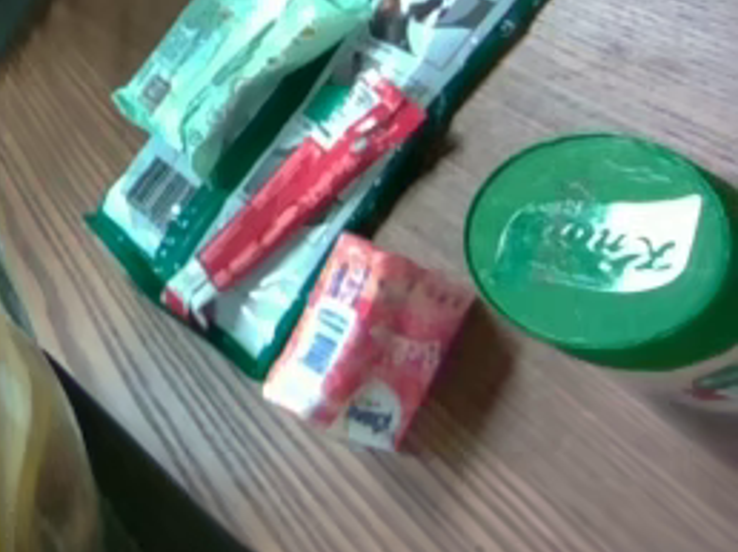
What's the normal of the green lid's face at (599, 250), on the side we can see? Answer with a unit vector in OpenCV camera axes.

(-0.53, -0.26, -0.81)

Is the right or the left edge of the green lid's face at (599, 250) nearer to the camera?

the right edge

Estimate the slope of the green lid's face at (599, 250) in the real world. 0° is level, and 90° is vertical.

2°

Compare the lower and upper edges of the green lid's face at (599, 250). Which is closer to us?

the lower edge

